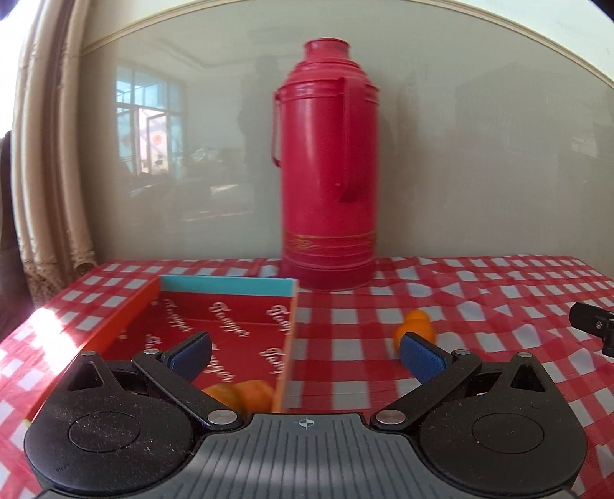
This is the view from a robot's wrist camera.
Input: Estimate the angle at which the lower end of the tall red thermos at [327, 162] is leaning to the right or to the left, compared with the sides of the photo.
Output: 2 degrees right
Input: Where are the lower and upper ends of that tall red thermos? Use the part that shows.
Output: [330, 290] and [320, 37]
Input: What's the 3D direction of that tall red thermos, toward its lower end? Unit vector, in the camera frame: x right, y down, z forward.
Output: [0.05, 0.93, 0.36]
